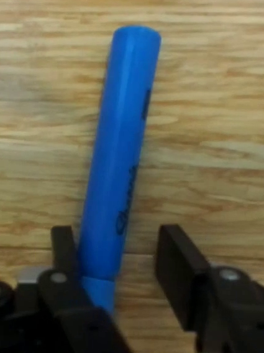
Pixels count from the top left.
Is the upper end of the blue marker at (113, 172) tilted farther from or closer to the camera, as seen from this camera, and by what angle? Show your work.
Ends: upper (135, 25); lower (92, 309)
Axis, lower to upper (right, down, forward): (0.14, -0.98, 0.16)
Result: Farther by 10°
